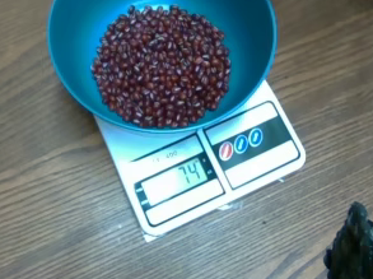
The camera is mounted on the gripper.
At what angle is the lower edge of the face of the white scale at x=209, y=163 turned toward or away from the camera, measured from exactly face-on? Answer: toward by 8°
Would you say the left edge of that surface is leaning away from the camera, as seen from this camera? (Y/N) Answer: N
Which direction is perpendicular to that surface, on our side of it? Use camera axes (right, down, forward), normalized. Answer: [0.11, -0.19, -0.98]
